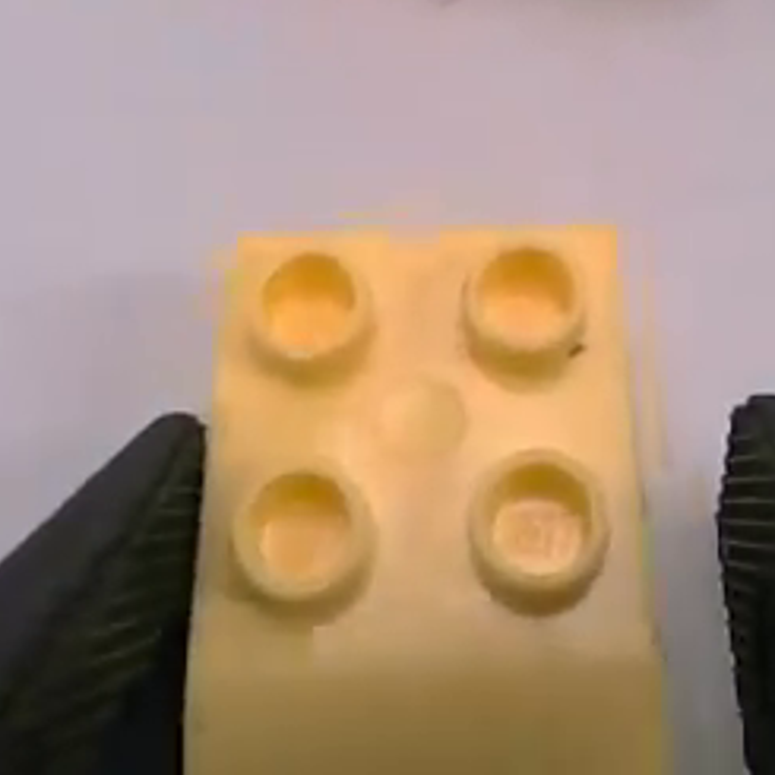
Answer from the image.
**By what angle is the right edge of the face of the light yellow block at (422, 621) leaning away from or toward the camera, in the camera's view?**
1 deg toward

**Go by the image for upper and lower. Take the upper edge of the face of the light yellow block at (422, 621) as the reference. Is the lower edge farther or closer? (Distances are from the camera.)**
closer

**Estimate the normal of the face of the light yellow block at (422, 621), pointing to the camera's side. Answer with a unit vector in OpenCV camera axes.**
(-0.04, -0.35, -0.94)

